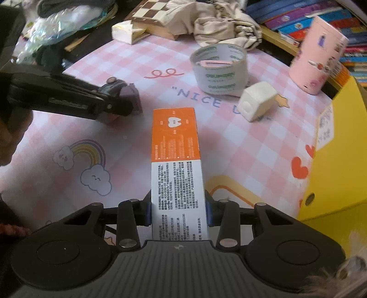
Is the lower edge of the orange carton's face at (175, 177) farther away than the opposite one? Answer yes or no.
no
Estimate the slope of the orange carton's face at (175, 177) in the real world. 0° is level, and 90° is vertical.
3°
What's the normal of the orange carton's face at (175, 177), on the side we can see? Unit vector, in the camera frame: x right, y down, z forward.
x=0.01, y=-0.49, z=-0.87
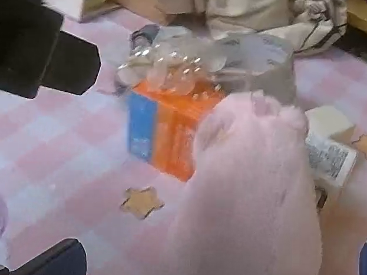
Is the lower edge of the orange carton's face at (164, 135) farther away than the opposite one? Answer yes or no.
yes
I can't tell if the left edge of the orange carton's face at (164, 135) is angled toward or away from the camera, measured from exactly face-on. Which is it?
away from the camera
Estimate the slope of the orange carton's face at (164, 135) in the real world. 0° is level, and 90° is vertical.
86°
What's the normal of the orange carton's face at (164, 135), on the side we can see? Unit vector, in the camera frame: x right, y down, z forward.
x=-0.48, y=0.46, z=-0.75
